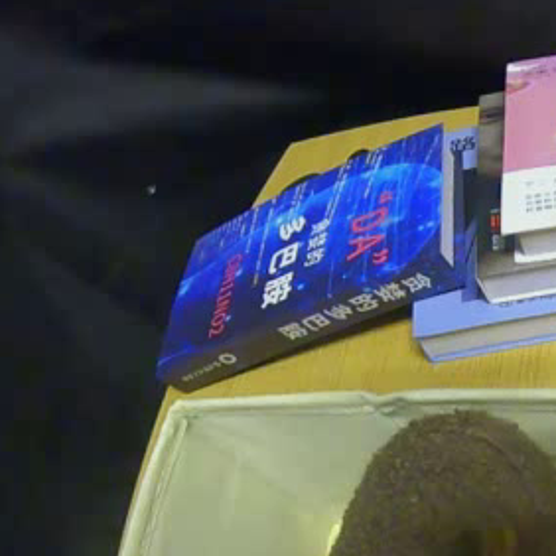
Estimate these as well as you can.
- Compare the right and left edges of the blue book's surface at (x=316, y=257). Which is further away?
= Left
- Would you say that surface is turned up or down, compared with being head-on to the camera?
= Up
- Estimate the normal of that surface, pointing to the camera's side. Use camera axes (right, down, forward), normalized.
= (-0.66, -0.53, -0.53)
